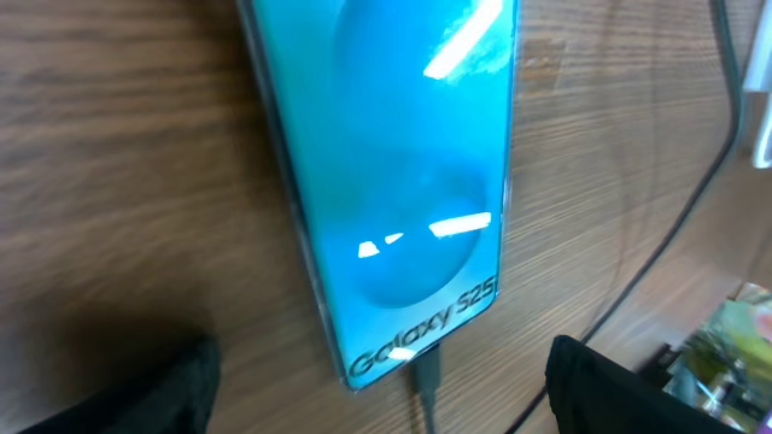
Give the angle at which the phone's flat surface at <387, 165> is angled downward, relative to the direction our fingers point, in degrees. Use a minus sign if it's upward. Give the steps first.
Normal (right, down, forward): (0.57, 0.40, -0.72)
Fingers: (0.01, -0.44, 0.90)
Result: 3
